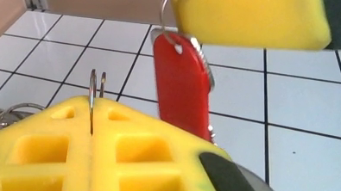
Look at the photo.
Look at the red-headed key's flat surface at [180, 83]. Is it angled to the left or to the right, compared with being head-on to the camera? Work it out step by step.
Normal (right, down, forward): [-0.65, 0.42, -0.64]
Result: Left.
